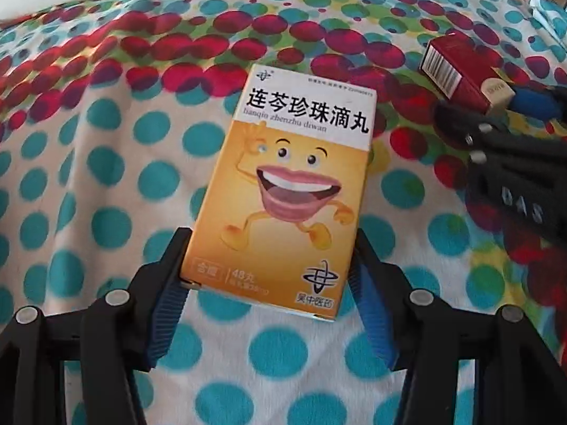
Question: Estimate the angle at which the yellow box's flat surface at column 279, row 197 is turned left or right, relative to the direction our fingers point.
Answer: 2° left

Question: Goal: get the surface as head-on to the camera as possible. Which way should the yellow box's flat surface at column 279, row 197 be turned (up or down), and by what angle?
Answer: turn it 15° down

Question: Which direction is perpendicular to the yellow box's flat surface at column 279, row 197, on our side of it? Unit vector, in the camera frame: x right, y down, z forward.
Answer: (0.03, -0.21, -0.98)

